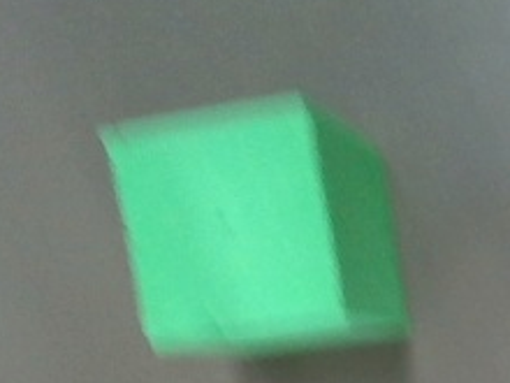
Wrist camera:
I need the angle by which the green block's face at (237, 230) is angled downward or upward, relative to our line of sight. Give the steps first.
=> Normal (right, down, forward): (-0.43, -0.16, -0.89)
Result: 8° up
